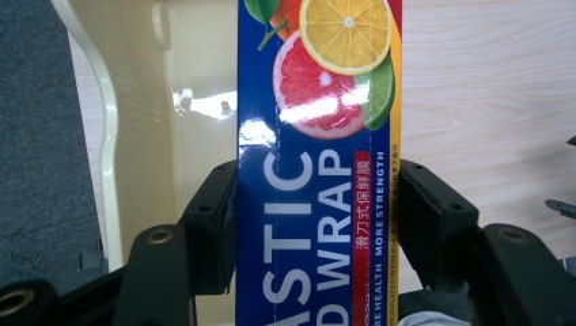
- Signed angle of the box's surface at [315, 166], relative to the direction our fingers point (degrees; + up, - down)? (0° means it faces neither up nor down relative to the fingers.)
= 18
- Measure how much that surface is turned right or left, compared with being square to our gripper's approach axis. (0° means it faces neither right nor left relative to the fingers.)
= 4° right
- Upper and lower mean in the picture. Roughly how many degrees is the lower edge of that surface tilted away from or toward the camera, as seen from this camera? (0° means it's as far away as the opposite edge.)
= 0°
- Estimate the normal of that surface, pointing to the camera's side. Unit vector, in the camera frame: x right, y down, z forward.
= x=0.06, y=0.00, z=-1.00
